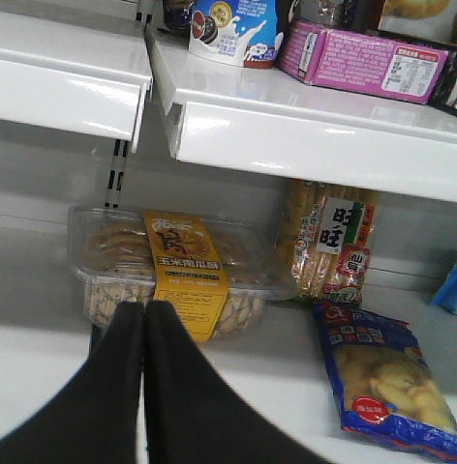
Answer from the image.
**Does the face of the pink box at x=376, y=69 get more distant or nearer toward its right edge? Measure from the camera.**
more distant

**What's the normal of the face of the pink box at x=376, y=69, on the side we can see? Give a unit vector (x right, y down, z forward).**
(0.20, 0.46, -0.87)

